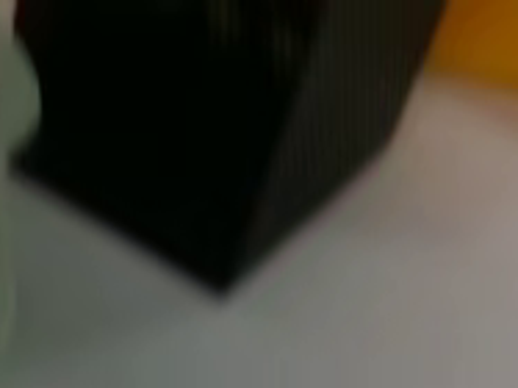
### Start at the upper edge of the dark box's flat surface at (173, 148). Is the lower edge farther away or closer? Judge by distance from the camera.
Farther away

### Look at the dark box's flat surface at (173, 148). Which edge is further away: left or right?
The left edge

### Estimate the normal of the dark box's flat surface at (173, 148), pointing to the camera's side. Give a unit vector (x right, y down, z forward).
(-0.51, 0.47, -0.72)

